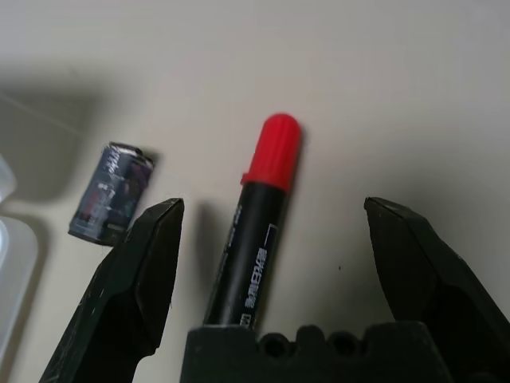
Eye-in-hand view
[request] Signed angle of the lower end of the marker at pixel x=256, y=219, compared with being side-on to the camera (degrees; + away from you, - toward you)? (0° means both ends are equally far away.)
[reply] -13
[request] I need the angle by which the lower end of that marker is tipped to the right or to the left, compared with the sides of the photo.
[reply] left by 15 degrees
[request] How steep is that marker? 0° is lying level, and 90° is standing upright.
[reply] 3 degrees
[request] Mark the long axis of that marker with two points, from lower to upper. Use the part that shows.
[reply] x=227, y=330 and x=284, y=114
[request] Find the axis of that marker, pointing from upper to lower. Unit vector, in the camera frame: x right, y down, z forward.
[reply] [-0.25, 0.92, -0.29]
